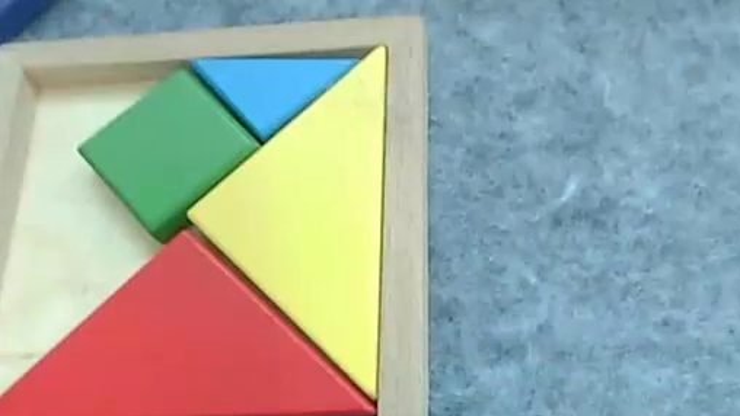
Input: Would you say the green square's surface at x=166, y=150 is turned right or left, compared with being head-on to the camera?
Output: Left
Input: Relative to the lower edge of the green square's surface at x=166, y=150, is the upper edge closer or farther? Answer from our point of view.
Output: Farther
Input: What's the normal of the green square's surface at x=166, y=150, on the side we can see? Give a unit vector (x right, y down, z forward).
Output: (-0.21, -0.48, -0.85)
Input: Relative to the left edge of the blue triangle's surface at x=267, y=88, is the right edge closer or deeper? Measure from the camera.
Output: Closer
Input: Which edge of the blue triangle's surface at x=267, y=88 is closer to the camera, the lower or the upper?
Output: The lower edge
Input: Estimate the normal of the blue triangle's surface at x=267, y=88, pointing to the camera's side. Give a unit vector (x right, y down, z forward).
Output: (-0.19, -0.52, -0.83)
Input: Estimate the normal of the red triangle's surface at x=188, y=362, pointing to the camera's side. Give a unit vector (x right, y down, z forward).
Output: (-0.21, -0.47, -0.86)
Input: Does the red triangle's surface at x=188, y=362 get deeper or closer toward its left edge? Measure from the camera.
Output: Deeper
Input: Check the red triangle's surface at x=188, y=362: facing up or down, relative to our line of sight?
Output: Up
